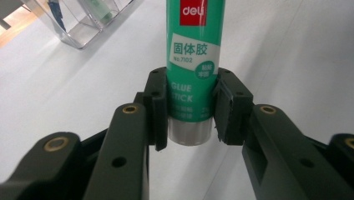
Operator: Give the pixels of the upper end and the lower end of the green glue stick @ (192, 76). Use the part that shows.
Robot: (194, 0) and (190, 145)
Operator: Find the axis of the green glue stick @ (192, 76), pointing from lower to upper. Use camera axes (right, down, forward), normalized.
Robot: (0.00, -0.93, -0.36)
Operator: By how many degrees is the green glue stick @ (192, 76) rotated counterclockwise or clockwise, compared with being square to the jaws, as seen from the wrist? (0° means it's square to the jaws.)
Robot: 0°.
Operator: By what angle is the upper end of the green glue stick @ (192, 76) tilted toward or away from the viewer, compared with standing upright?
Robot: 38° away from the viewer.
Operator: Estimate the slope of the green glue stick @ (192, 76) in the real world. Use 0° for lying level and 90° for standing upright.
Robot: 50°.
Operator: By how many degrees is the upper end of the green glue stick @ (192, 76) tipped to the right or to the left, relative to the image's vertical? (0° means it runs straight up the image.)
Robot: 1° to the right.
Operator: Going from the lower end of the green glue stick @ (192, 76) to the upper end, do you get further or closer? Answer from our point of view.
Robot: Closer.
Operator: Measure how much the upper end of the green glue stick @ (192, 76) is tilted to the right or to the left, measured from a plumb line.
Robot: 17° to the right.
